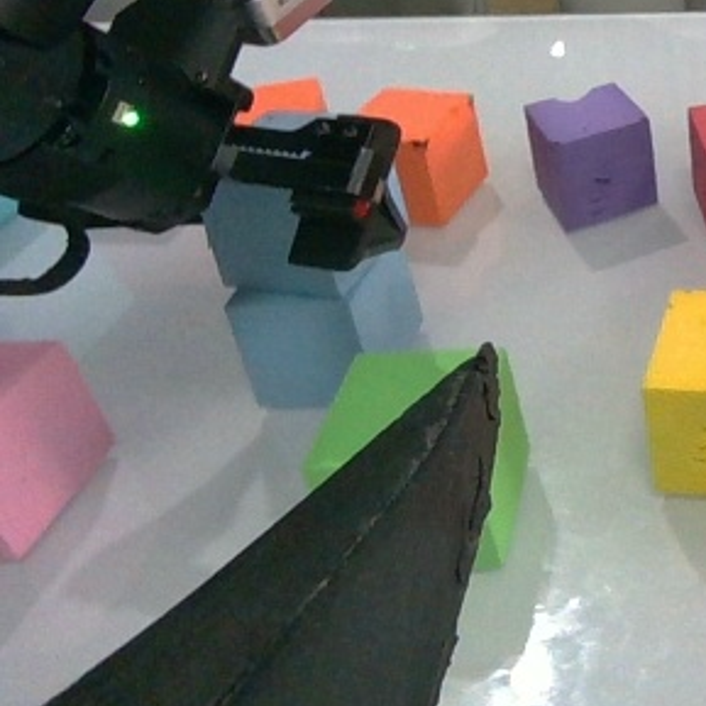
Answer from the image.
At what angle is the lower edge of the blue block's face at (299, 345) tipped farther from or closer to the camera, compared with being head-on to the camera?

45° farther from the camera.

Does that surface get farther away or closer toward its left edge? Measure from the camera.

Farther away.

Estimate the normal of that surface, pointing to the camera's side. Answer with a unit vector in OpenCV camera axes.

[-0.30, 0.68, -0.67]

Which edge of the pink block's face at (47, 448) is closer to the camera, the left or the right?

The left edge.

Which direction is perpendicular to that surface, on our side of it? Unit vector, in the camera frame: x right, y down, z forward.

[0.92, 0.03, -0.40]

